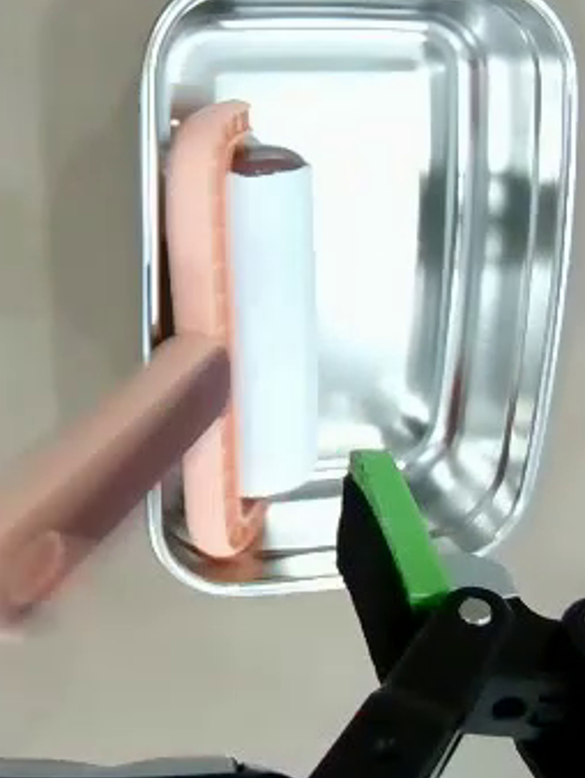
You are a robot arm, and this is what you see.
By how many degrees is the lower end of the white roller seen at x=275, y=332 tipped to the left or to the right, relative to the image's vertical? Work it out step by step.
Ends: lower x=276, y=495; upper x=270, y=168
Result: 1 deg right.

